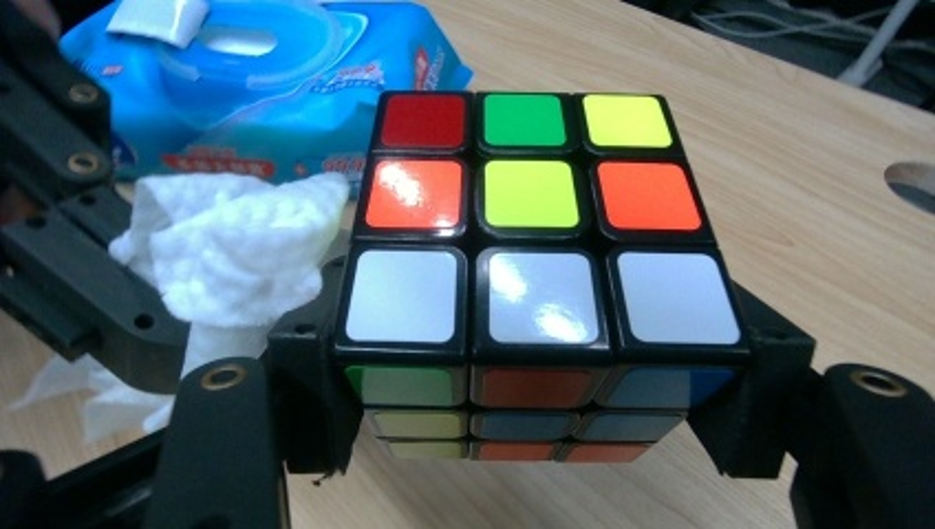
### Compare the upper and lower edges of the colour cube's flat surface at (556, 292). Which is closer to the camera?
The lower edge.

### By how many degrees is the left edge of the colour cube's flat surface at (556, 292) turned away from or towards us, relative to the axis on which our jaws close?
Towards us by 1 deg.

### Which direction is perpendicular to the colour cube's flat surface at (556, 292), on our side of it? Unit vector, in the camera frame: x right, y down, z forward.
[0.03, -0.49, -0.87]

